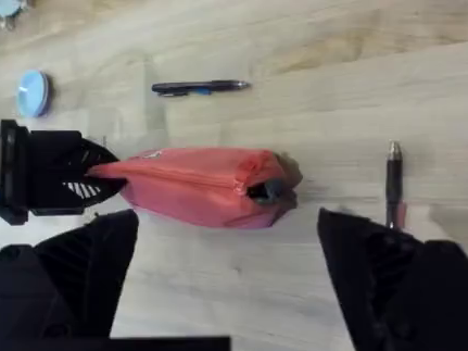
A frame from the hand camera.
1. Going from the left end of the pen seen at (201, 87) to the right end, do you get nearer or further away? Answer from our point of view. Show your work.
Ends: right (250, 84); left (152, 90)
Axis, left to right (right, down, forward): x=0.83, y=0.08, z=-0.55
Result: Nearer
